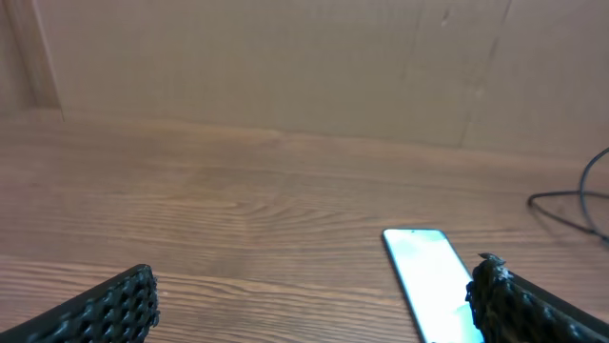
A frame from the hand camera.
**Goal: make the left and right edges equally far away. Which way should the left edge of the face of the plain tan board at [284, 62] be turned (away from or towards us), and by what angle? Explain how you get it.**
Normal (right, down, forward): (-0.03, 0.47, -0.88)
Result: Turn it towards us by 5°.

